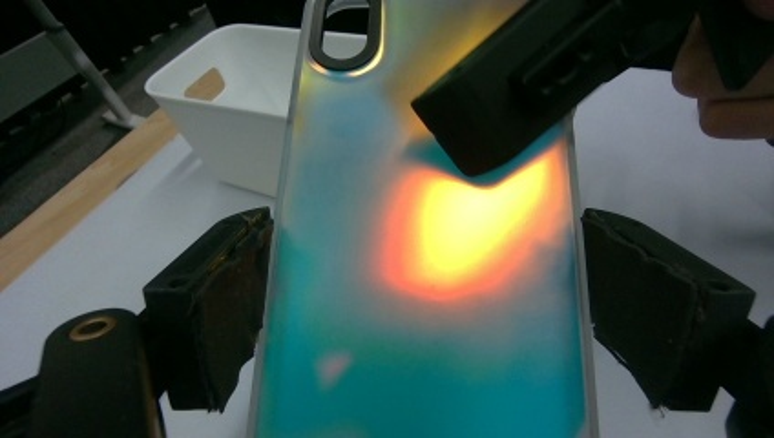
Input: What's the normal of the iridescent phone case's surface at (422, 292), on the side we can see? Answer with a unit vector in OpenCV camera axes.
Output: x=-0.04, y=-0.33, z=-0.94
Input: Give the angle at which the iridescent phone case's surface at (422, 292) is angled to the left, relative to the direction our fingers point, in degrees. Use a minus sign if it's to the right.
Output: 3
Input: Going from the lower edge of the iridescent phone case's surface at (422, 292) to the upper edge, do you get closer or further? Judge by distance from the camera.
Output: further
